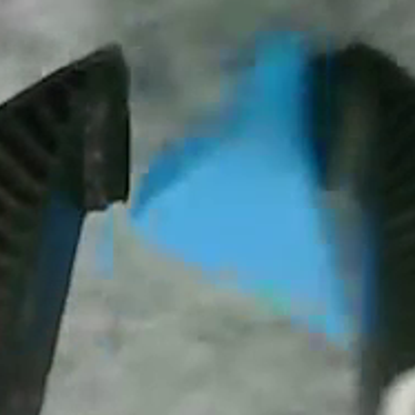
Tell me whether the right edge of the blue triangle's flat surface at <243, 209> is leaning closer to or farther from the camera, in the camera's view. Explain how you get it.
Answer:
Normal (right, down, forward): [-0.15, 0.73, -0.66]
Result: closer
